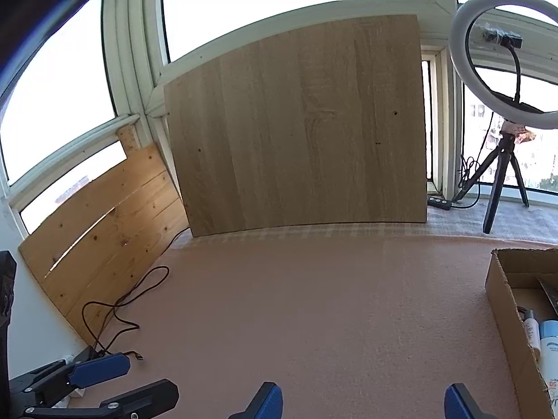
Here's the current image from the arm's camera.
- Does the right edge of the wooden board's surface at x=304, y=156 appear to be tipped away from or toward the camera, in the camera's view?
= toward
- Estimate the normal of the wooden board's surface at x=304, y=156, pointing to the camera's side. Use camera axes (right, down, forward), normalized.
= (-0.41, 0.29, -0.87)
